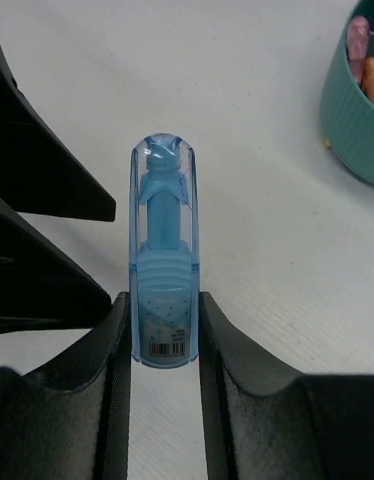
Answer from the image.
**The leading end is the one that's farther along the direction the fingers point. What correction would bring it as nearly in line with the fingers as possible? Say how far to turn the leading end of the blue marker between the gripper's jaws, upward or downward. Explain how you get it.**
Ends: upper 163,134; lower 165,367
Axis, lower to upper (right, down, forward): (0.01, -0.97, -0.25)
Fingers: (-0.02, -0.76, 0.65)
Result: Turn it 55° down.

